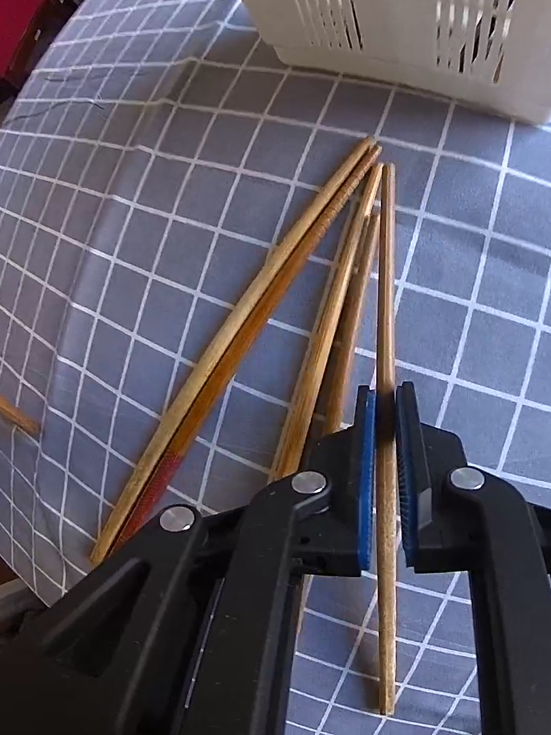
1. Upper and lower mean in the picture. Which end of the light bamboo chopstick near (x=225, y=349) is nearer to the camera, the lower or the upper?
Upper
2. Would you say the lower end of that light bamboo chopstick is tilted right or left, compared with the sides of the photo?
Left
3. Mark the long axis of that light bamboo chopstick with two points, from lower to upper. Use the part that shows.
(x=97, y=565) and (x=378, y=142)
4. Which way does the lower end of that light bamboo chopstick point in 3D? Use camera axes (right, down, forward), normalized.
(-0.57, 0.80, 0.19)
